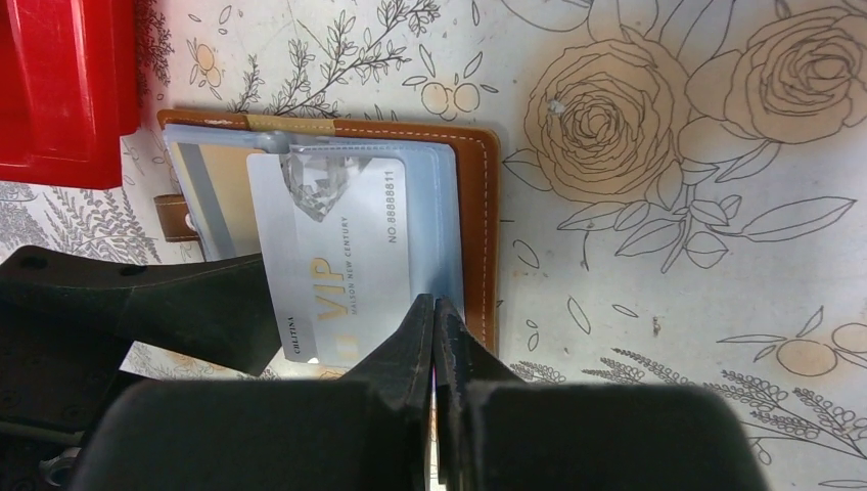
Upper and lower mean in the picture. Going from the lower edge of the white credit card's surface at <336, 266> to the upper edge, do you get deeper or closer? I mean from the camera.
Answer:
closer
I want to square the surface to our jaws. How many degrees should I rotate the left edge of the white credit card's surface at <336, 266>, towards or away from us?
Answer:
turn it 14 degrees towards us
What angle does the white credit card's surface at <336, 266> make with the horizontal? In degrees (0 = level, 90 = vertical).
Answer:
15 degrees
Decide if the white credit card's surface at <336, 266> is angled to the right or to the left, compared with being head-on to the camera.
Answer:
to the left
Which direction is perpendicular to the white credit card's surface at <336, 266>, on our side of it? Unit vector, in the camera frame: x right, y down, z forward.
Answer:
[-0.25, 0.43, -0.87]
